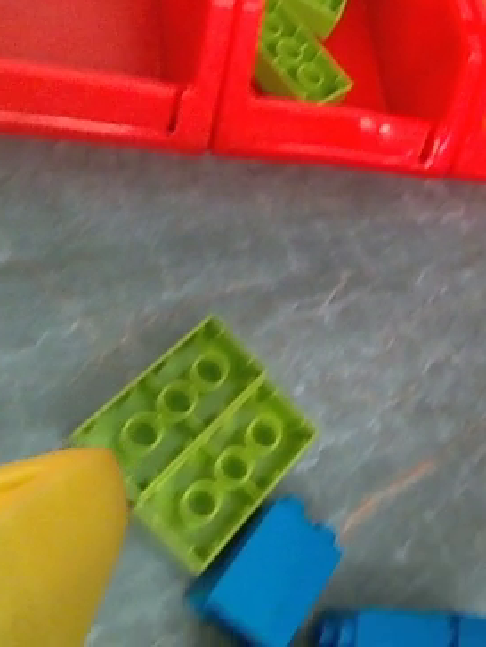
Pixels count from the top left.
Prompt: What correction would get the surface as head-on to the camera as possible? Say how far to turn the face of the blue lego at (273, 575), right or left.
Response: Turn it left by 20 degrees.

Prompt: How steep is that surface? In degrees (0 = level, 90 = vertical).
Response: 1 degree.

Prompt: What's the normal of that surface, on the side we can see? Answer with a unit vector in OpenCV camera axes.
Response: [0.31, -0.31, -0.90]

